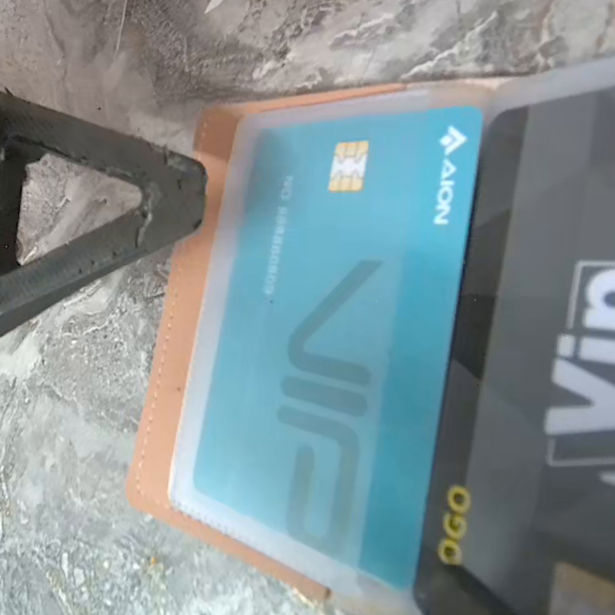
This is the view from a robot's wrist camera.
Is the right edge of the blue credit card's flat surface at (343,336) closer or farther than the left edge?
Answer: Closer
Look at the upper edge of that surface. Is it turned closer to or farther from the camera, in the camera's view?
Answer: Farther
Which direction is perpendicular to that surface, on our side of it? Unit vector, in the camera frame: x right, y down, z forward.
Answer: x=-0.53, y=-0.19, z=-0.83
